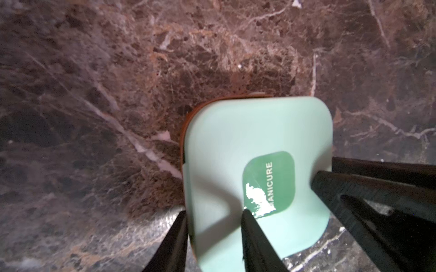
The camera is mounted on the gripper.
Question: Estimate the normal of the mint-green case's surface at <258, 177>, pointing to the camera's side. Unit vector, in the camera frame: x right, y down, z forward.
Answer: x=0.33, y=0.12, z=-0.93

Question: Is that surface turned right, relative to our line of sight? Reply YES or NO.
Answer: YES

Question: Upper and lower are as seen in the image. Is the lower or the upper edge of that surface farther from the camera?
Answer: lower

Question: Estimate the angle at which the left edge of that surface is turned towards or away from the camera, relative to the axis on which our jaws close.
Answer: 18° towards

